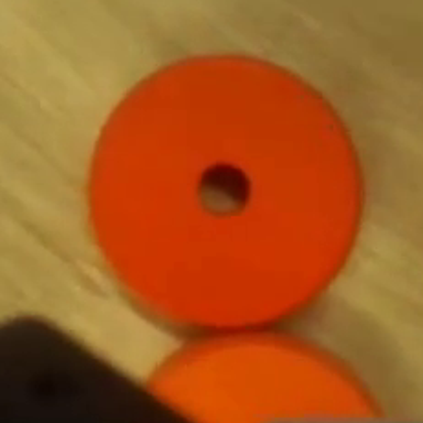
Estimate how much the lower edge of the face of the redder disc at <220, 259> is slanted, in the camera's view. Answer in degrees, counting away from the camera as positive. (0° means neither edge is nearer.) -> 7
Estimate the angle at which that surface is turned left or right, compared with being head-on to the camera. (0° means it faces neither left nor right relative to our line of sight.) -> 0 deg
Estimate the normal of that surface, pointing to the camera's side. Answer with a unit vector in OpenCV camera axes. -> [0.00, 0.08, -1.00]
